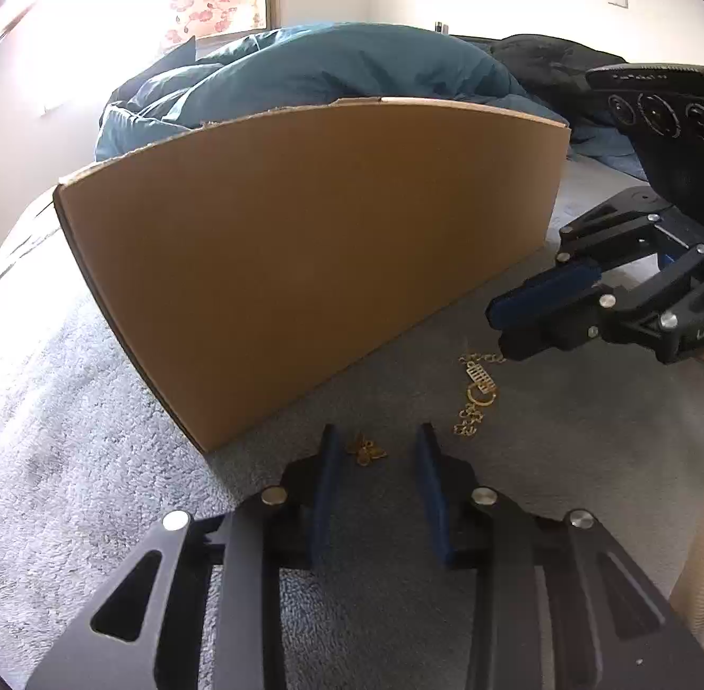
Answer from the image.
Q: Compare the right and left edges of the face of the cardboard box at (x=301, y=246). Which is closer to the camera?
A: left
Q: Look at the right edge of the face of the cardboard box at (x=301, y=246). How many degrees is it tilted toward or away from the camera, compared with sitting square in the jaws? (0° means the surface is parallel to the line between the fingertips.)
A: 40° away
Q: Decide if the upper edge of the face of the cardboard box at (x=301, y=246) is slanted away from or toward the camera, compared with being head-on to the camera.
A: toward
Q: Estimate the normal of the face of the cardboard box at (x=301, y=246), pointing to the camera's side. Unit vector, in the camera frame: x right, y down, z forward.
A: x=0.62, y=0.55, z=-0.57
